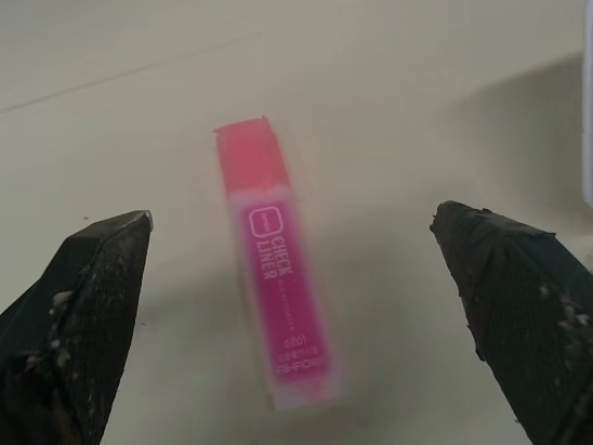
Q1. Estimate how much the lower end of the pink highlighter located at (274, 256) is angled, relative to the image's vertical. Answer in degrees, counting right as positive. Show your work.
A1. Ends: lower (309, 404); upper (242, 122)
Result: 13

